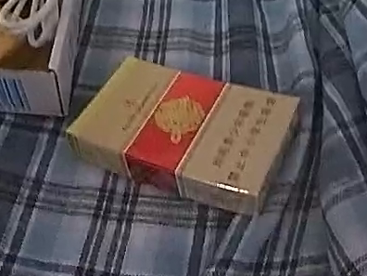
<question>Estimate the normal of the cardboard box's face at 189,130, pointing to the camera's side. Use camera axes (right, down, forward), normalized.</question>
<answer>[-0.08, -0.55, -0.83]</answer>
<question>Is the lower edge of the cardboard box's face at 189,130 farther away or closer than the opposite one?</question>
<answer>Closer.</answer>
